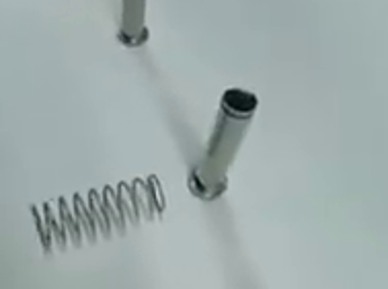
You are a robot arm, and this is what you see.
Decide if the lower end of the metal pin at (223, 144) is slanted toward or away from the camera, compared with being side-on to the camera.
Away.
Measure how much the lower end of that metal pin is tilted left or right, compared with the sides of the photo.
22° left.
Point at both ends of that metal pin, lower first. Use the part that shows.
(201, 198) and (244, 90)
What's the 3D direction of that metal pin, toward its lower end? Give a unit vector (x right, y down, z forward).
[-0.16, 0.53, 0.83]
